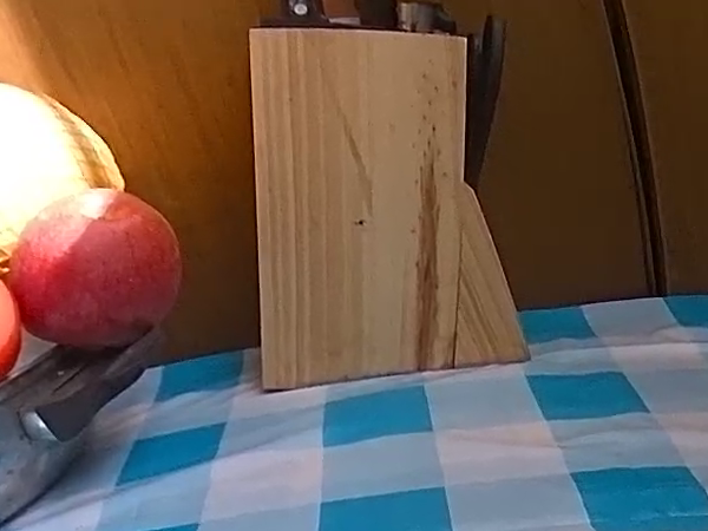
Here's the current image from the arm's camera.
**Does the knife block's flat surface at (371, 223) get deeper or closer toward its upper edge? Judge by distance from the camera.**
Closer.

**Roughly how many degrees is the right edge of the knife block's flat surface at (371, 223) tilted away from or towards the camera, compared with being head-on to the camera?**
0 deg.

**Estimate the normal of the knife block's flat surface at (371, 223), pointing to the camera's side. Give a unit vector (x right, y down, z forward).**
(-0.01, 0.24, -0.97)

